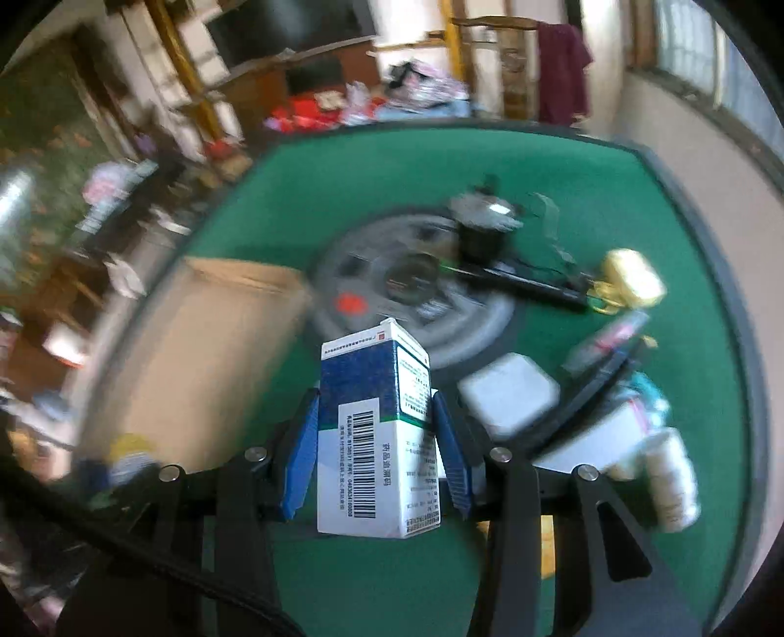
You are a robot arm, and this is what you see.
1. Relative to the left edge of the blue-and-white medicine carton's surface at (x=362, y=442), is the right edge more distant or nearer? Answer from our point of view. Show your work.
Normal (right, down, forward): x=-0.43, y=-0.46, z=-0.78
Result: Nearer.
